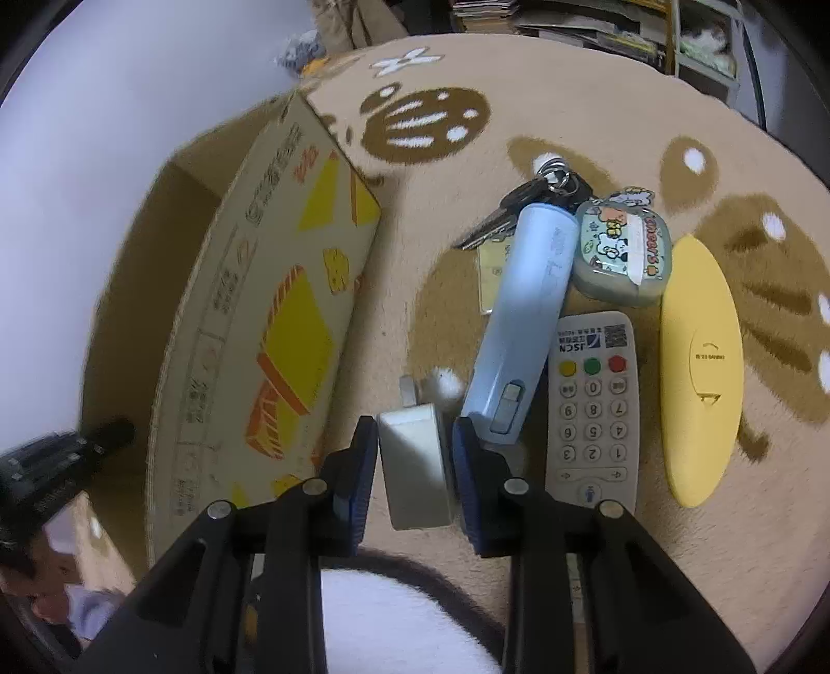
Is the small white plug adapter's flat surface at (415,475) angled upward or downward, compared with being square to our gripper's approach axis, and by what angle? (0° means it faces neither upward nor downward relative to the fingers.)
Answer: 24 deg up
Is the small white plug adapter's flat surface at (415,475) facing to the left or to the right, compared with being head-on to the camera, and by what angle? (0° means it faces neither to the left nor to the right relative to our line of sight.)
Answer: 9 deg left
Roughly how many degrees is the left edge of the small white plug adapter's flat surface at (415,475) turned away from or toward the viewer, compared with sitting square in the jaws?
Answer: 10 deg away
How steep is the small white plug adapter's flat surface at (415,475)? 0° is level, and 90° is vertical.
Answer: 12 deg
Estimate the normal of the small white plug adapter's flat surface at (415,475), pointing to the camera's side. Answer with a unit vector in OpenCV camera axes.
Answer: [-0.16, -0.19, -0.97]
